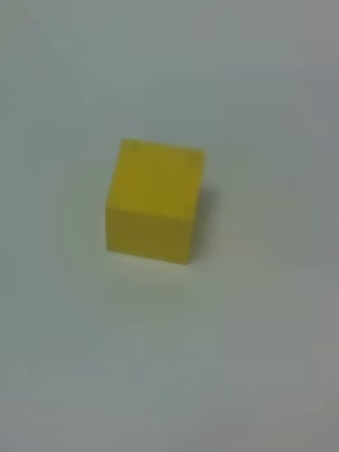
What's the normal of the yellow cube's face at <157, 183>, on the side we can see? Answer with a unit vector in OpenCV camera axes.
x=0.09, y=-0.55, z=-0.83
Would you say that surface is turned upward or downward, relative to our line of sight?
Up
